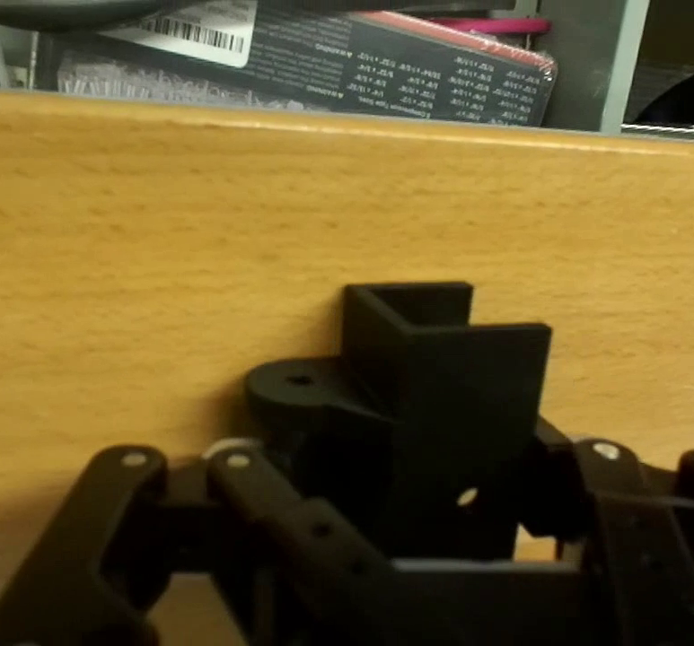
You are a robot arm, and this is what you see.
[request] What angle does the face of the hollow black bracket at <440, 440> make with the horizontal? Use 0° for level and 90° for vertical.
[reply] 6°
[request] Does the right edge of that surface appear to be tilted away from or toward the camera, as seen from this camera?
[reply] away from the camera
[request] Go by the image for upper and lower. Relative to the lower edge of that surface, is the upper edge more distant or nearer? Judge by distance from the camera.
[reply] nearer
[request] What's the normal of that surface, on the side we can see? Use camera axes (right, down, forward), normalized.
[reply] x=0.29, y=0.25, z=-0.92
